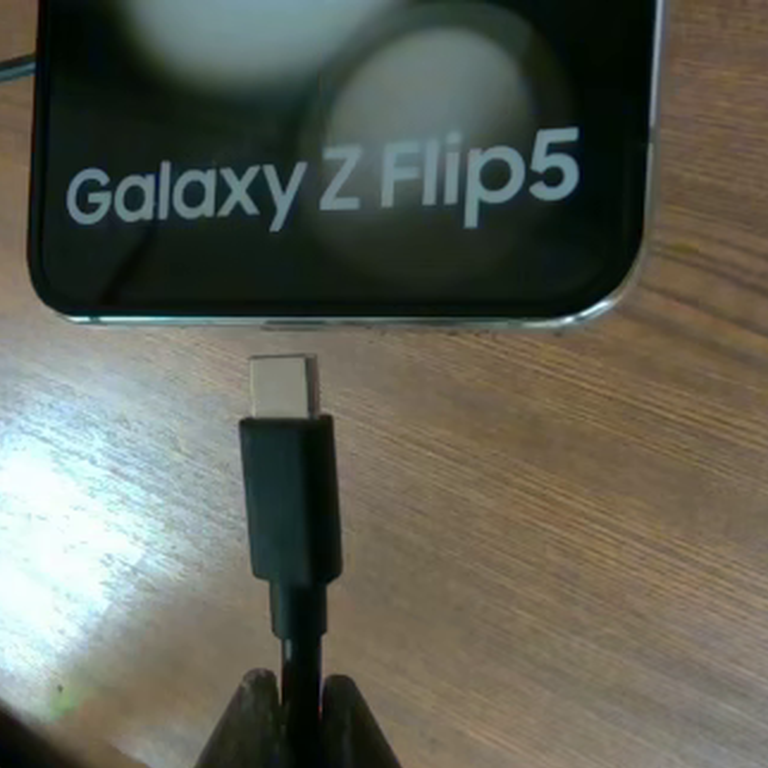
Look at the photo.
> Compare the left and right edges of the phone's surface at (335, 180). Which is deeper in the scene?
left
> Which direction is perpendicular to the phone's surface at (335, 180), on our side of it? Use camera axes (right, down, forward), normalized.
(-0.28, -0.05, -0.96)
